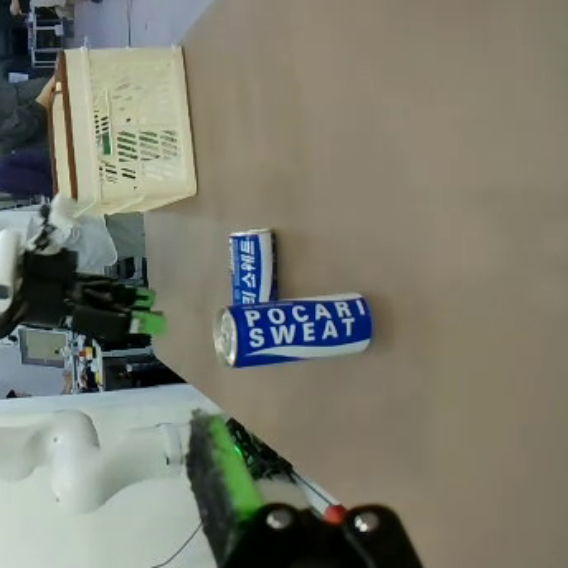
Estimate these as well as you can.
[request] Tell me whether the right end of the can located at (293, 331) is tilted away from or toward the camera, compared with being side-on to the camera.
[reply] Away.
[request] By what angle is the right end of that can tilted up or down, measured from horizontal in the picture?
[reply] 7 degrees up.
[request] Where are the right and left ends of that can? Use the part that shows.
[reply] (371, 320) and (215, 340)
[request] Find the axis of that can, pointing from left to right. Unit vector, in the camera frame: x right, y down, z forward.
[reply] (0.94, -0.09, 0.34)
